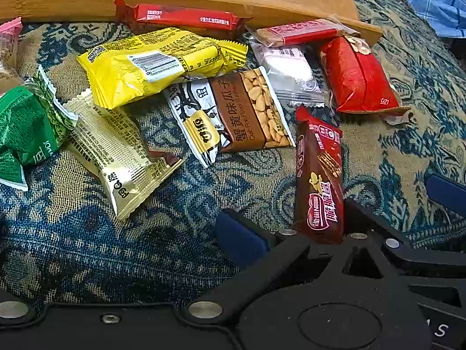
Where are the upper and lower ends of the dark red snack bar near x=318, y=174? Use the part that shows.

x=315, y=103 and x=315, y=244

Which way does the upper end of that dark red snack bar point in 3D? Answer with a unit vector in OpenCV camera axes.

(0.14, -0.84, 0.53)

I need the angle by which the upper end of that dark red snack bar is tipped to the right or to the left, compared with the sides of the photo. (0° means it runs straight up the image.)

0 deg.

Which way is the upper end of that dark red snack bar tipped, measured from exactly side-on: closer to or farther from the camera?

Farther from the camera.

